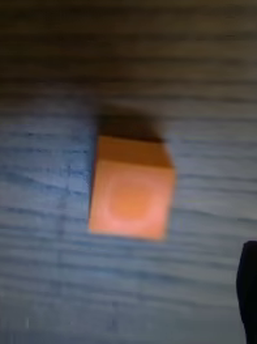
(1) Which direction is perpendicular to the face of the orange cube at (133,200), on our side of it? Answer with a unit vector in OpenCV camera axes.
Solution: (0.12, 0.35, -0.93)
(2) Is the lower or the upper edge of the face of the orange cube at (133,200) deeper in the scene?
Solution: The lower edge.
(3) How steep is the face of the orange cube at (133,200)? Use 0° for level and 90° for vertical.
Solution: 3 deg.
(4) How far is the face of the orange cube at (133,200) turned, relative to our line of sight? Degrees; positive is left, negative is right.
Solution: -8
